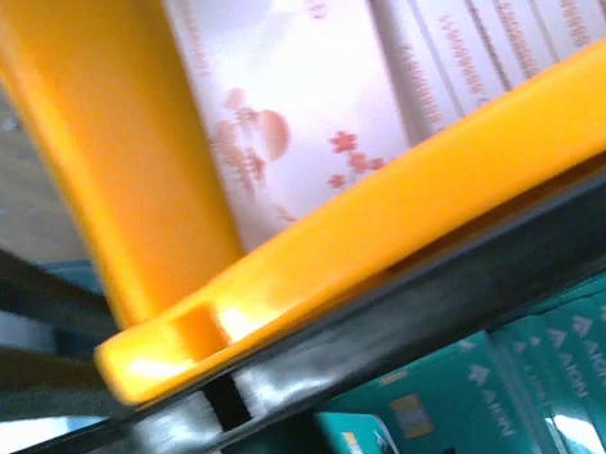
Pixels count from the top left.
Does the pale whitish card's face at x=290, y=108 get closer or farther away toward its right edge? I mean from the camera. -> closer
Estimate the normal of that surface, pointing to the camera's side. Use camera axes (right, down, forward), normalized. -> [-0.46, -0.06, -0.88]
